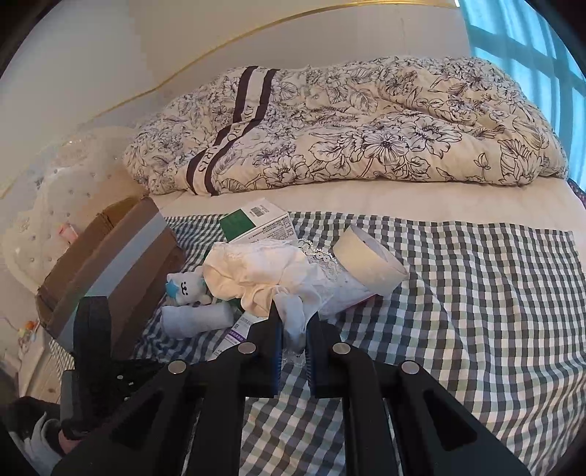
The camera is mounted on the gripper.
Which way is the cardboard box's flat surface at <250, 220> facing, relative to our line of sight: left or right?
left
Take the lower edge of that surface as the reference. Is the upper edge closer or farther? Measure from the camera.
farther
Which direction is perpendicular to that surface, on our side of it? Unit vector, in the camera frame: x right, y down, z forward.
(-0.31, -0.80, -0.51)
